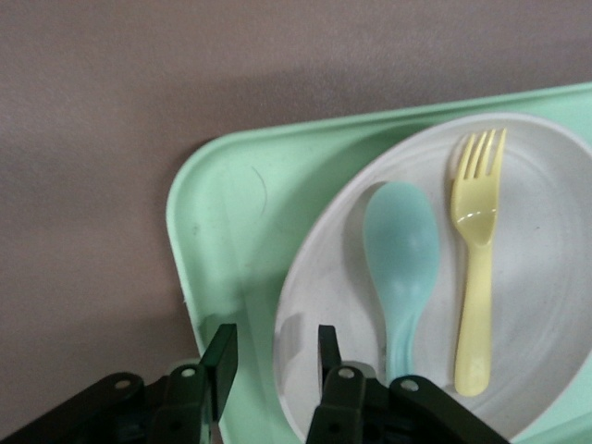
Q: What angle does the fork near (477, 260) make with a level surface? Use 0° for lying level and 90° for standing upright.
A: 2 deg
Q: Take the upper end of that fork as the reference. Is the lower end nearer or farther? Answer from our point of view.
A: farther
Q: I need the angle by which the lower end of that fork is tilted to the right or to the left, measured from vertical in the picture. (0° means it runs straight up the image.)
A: 0 deg
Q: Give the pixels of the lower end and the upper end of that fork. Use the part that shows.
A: (475, 397) and (477, 131)
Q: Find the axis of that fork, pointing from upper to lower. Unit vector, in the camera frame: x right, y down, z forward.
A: [0.13, 0.96, 0.26]
